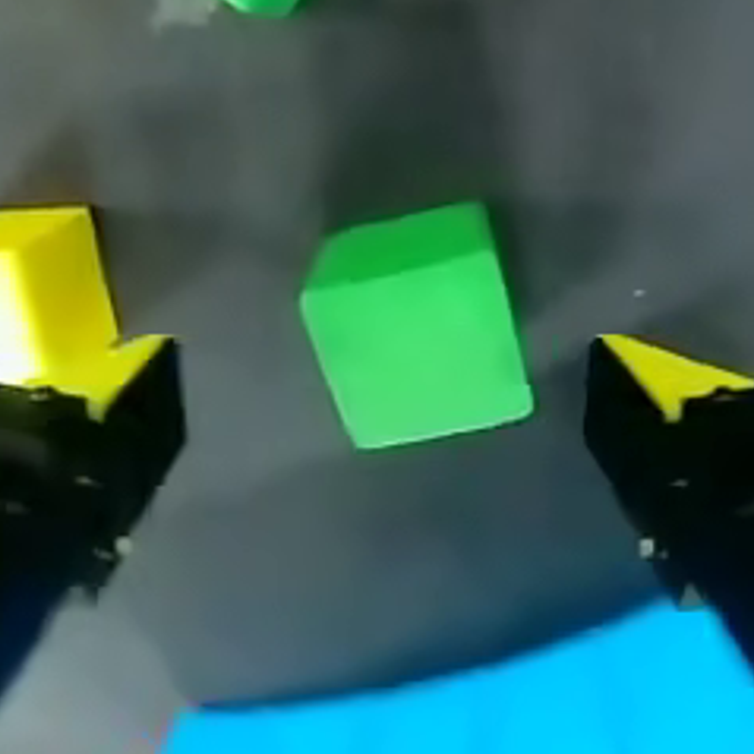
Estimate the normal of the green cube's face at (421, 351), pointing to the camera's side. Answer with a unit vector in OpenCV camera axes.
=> [-0.12, 0.50, -0.86]
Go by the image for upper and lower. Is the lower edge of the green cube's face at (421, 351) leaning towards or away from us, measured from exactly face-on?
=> away from us
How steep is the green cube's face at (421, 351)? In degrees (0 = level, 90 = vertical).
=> 1 deg
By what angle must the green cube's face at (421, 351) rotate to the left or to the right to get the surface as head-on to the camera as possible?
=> turn it 4 deg to the right
